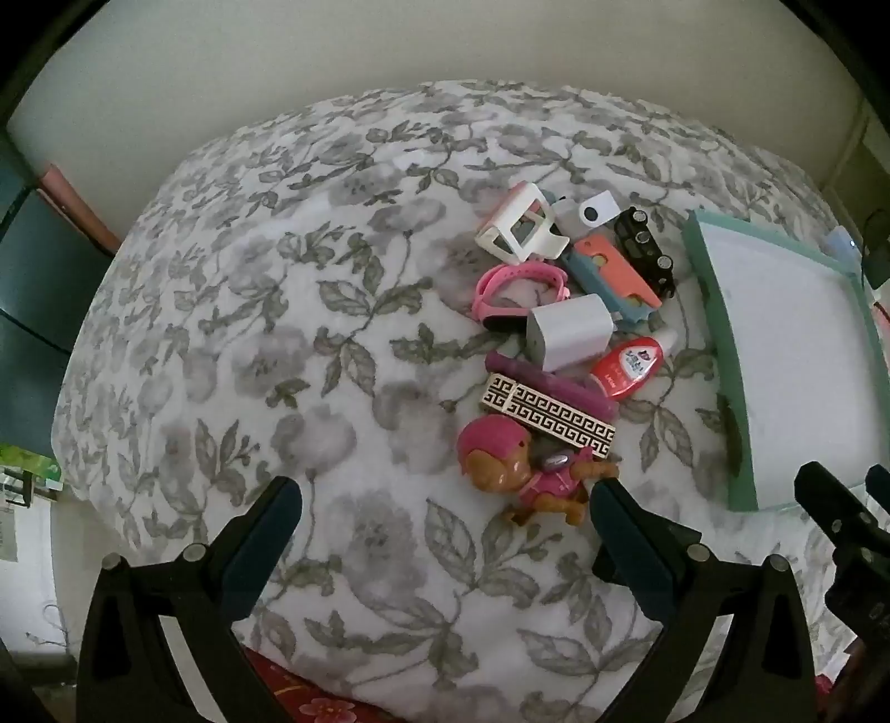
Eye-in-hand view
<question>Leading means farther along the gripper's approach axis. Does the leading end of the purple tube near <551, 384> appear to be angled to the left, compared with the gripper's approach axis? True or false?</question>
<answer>true</answer>
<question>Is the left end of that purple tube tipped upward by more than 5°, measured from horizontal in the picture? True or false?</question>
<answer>true</answer>
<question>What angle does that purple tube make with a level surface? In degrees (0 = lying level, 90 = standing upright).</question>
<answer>0°</answer>
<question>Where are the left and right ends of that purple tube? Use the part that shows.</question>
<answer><485, 357> and <617, 413></answer>
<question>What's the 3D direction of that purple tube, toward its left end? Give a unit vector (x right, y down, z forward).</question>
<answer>(-0.88, -0.37, 0.30)</answer>
